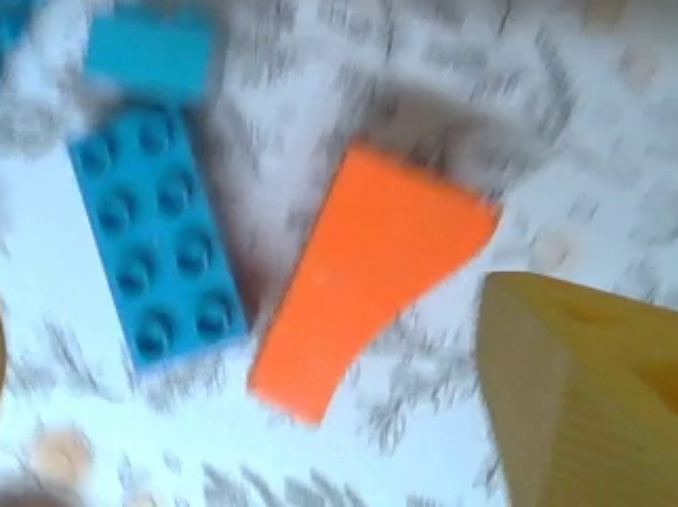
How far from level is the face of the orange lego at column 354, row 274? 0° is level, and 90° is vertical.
1°
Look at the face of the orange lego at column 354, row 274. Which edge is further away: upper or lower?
lower
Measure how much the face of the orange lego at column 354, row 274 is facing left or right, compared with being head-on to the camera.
right by 1°
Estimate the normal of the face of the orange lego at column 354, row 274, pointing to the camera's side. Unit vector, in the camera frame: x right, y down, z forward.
(0.00, 0.17, -0.99)
